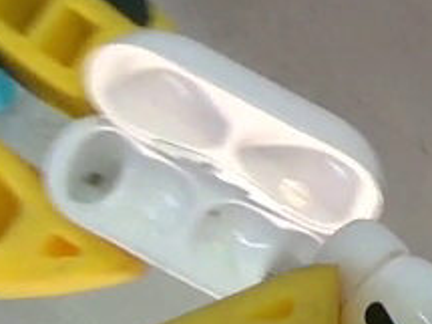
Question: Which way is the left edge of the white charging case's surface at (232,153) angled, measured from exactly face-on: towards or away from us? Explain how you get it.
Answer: Normal (right, down, forward): [-0.41, 0.53, -0.74]
Result: away

